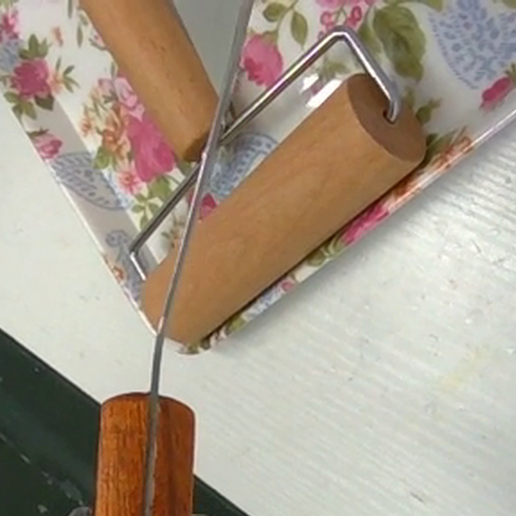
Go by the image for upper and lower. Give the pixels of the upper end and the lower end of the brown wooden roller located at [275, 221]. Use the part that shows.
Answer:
[394, 95] and [167, 334]
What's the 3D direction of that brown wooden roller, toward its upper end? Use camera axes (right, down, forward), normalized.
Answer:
(0.57, -0.58, -0.59)
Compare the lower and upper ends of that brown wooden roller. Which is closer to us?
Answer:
Upper.
